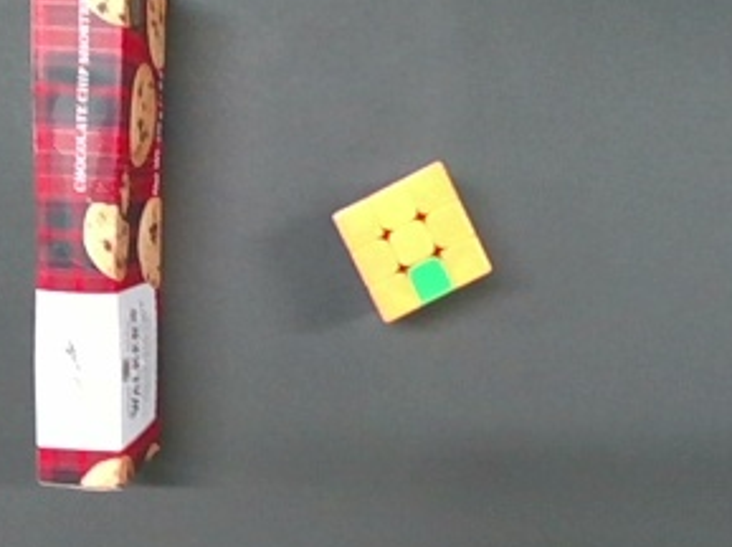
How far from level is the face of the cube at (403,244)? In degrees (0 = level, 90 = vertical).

7°

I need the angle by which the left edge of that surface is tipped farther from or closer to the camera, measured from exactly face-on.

2° farther

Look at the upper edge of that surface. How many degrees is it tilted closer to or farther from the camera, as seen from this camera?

2° closer

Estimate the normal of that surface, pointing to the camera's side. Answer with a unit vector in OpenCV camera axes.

x=-0.08, y=0.06, z=-1.00

